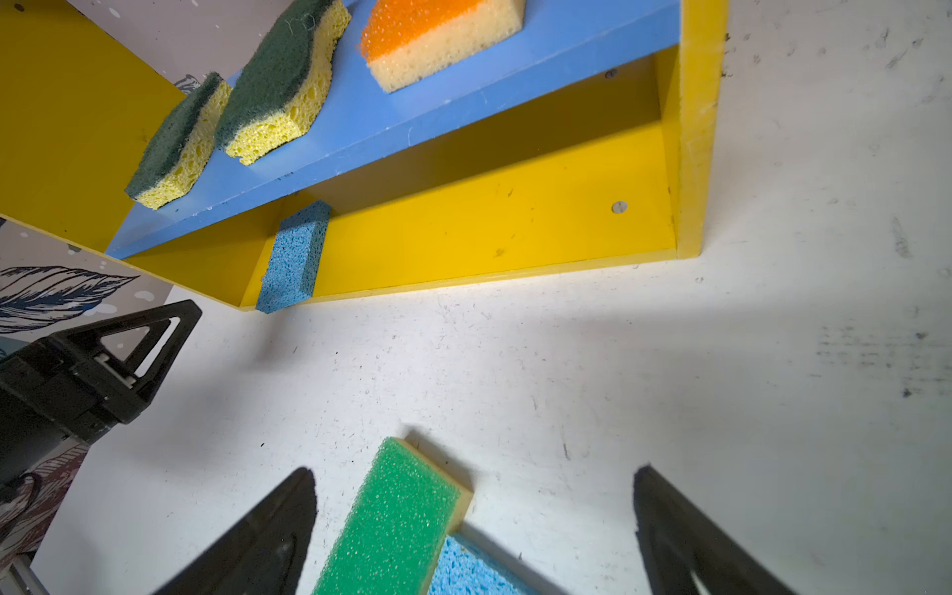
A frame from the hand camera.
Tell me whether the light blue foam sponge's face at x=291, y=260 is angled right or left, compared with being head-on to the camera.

left

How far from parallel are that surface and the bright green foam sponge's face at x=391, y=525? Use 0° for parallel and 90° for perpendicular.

2°

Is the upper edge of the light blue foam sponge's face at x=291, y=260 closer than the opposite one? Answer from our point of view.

nope

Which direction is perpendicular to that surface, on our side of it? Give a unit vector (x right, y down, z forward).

x=-0.48, y=-0.39, z=-0.79

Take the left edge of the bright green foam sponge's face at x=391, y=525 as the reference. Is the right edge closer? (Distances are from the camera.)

yep

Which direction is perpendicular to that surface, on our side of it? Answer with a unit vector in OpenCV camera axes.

x=-0.45, y=-0.40, z=-0.80

